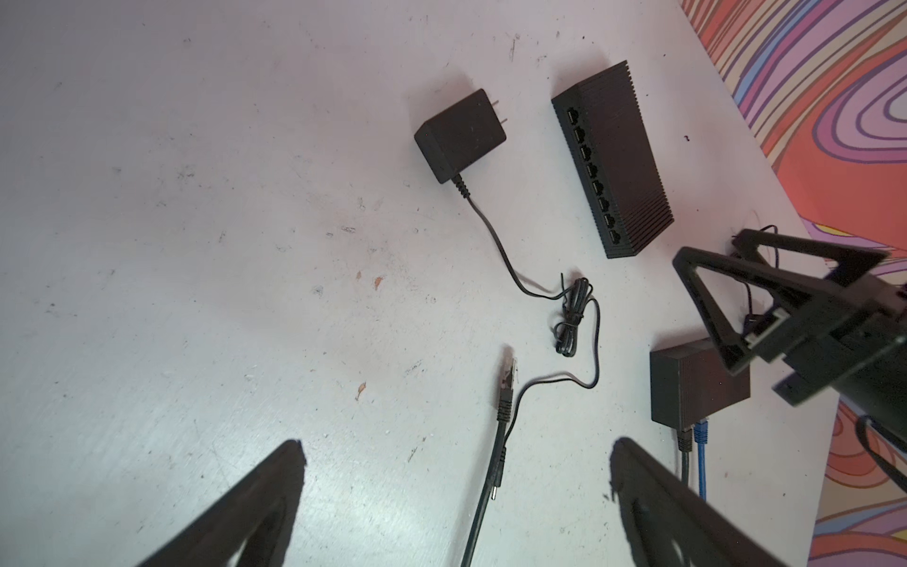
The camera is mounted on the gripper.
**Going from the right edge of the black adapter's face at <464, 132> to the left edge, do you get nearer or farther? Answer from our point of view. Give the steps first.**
Normal (right, down, forward): (0.42, 0.03, -0.91)
Result: Nearer

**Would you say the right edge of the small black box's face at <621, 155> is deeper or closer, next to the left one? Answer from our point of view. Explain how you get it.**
Normal (right, down, forward): (0.43, 0.02, -0.90)
Result: Deeper

